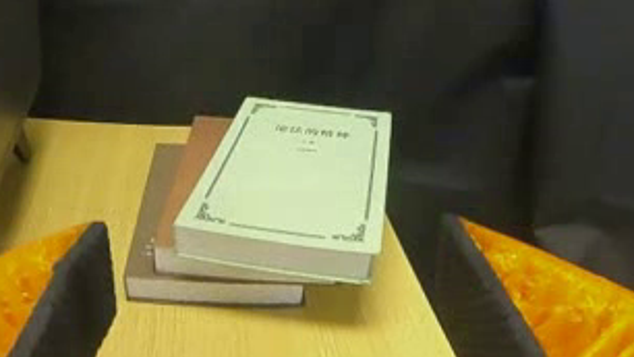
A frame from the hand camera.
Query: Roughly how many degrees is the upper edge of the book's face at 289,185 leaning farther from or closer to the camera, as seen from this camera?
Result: Farther by 48°.
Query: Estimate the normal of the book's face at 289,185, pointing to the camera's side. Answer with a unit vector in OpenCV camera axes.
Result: [-0.02, -0.75, -0.67]
